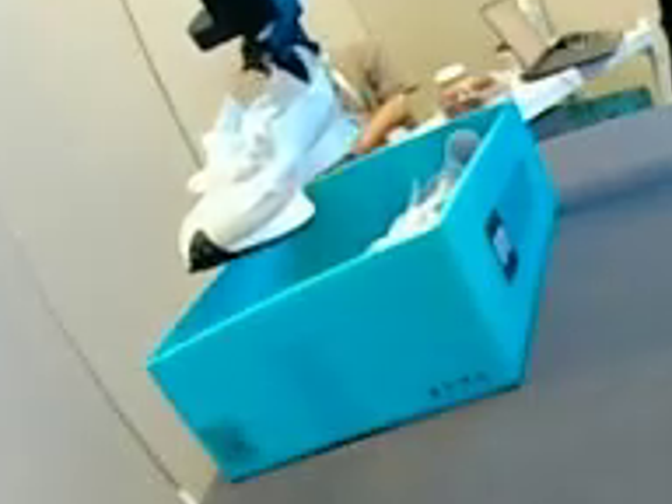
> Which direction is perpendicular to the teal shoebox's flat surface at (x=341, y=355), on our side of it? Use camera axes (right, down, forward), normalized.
x=-0.29, y=0.45, z=-0.84
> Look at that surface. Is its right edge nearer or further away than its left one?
Nearer.
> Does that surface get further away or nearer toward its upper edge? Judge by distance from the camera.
Nearer.
